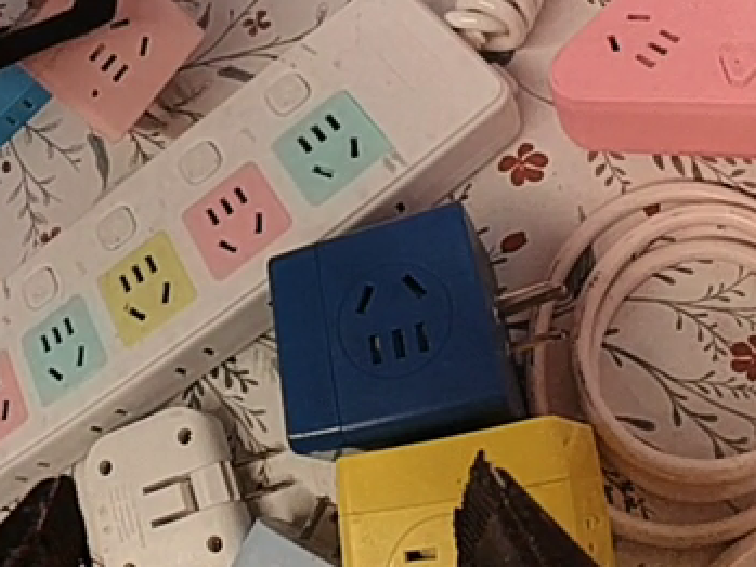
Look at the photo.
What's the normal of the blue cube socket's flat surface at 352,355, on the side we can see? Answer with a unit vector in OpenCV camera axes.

[-0.29, -0.28, -0.92]

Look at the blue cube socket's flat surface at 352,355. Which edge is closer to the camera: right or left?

Right.

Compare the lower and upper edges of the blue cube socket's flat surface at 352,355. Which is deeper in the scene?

Upper.

